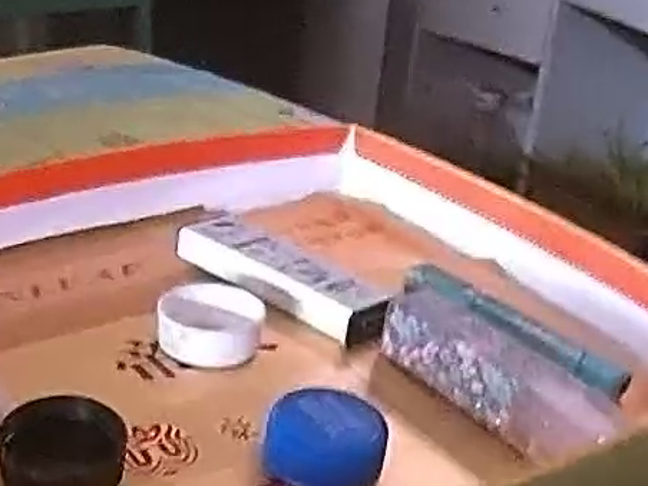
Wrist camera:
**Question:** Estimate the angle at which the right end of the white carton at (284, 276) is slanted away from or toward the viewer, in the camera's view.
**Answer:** 37 degrees toward the viewer

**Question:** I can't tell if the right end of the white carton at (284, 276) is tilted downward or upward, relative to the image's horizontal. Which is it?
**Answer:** downward

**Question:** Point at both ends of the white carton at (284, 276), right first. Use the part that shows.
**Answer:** (382, 333) and (184, 222)

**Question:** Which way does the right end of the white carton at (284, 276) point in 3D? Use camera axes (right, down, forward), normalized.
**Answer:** x=0.72, y=0.39, z=-0.57

